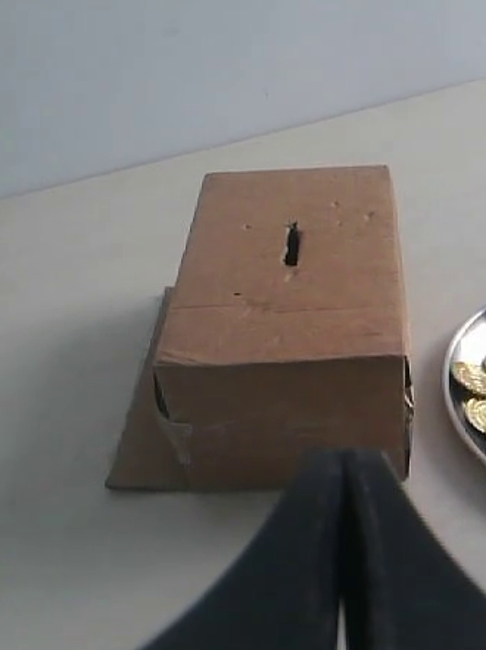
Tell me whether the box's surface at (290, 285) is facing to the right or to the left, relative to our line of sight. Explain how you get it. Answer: Normal (right, down, forward): [-0.16, -0.73, -0.67]
Result: left
